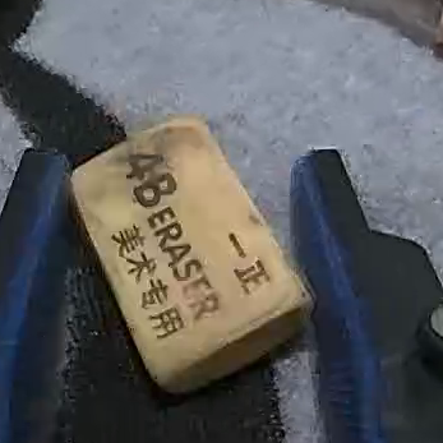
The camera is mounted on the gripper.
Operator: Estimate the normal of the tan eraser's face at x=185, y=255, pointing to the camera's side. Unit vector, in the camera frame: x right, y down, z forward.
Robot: [-0.11, -0.39, -0.91]
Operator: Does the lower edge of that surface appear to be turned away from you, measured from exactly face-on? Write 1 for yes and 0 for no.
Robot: 0
